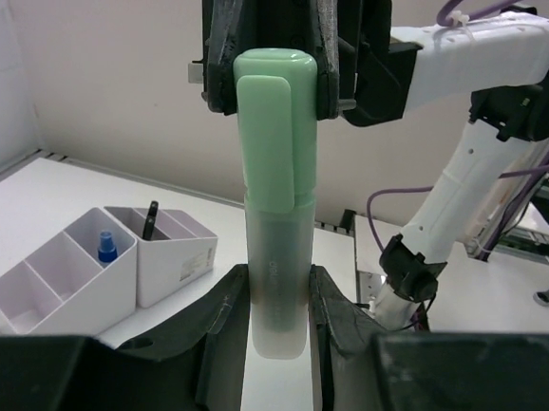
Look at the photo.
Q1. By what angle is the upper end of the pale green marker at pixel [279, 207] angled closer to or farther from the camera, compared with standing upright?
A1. 1° closer.

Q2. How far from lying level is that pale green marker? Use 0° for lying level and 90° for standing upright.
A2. 78°.

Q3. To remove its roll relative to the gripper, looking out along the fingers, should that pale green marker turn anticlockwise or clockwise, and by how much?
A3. Turn it 2° anticlockwise.

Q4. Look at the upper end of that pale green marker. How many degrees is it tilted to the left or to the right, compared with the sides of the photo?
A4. 0°.

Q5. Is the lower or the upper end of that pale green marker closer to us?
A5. Upper.

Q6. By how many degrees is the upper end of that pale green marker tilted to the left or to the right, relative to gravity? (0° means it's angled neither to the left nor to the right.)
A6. 12° left.

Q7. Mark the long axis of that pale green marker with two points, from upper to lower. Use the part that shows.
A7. [278, 49] and [279, 358]

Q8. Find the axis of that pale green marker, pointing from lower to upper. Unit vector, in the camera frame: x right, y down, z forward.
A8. x=-0.01, y=-0.84, z=-0.54

